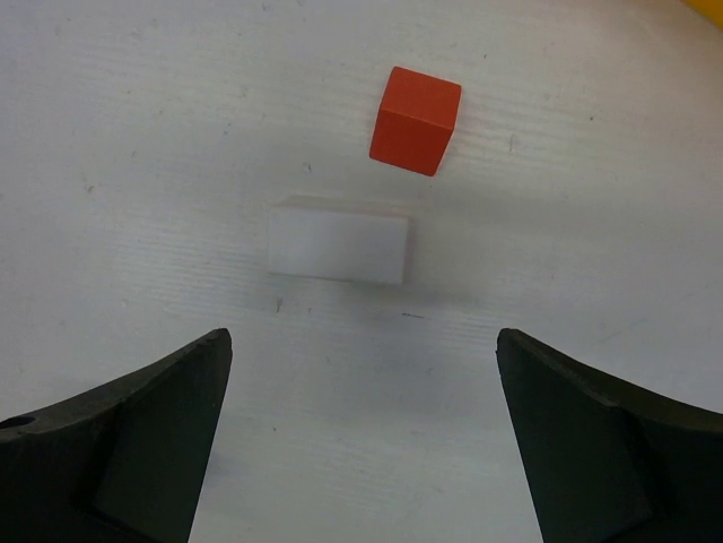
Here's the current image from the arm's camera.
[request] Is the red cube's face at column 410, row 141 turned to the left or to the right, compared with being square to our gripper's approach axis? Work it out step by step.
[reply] Normal (right, down, forward): x=-0.26, y=0.80, z=-0.55
Fingers: x=0.01, y=-0.76, z=0.65
Result: Left.
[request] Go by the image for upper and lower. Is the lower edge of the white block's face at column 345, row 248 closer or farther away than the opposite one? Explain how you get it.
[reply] Normal (right, down, forward): x=-0.08, y=0.24, z=-0.97
Result: Farther away.
